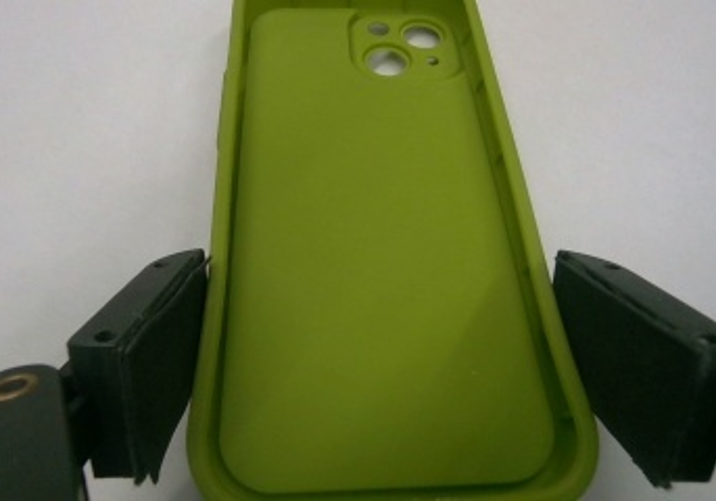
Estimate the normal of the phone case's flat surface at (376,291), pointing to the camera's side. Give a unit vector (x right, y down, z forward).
[0.07, -0.44, -0.89]
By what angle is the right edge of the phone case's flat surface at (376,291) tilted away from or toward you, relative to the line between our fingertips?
away from me by 1 degree
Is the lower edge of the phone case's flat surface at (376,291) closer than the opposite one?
yes
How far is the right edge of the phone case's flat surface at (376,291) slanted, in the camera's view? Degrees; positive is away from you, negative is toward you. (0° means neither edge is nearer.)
7
